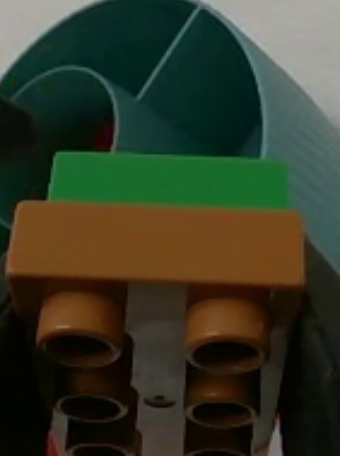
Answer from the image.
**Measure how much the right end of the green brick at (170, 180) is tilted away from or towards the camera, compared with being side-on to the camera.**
1° towards the camera

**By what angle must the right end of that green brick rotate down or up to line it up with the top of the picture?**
turn it 3° up

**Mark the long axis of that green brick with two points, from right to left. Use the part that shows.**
(289, 186) and (50, 174)

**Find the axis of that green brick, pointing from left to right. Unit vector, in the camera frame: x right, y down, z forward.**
(1.00, 0.05, -0.02)

